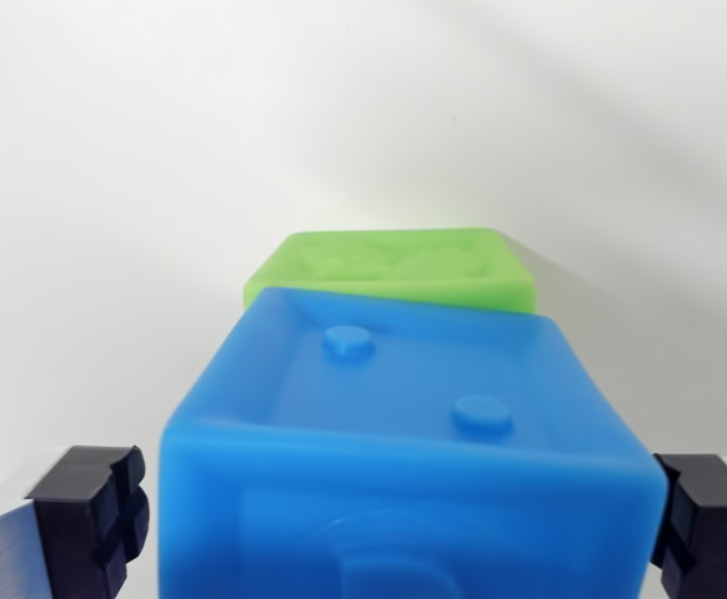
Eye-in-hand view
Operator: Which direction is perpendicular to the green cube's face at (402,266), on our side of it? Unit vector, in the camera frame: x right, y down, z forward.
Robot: [-0.03, -0.95, -0.32]
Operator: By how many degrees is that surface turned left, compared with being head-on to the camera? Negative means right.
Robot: 1
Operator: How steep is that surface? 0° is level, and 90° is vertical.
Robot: 87°.
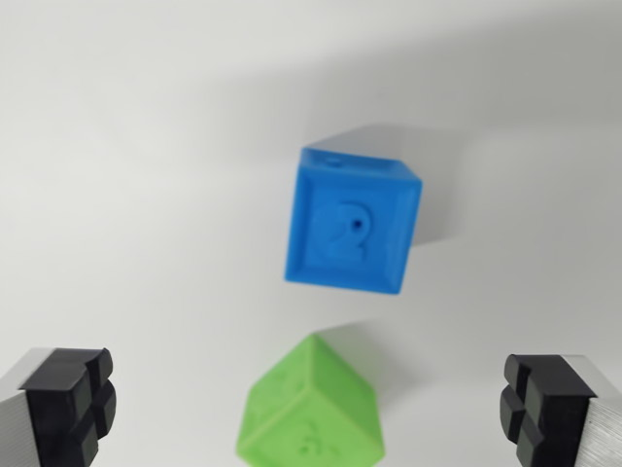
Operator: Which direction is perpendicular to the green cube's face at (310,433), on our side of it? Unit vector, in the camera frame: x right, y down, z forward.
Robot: [-0.01, 0.28, -0.96]
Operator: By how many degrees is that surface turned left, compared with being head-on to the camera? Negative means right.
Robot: 1
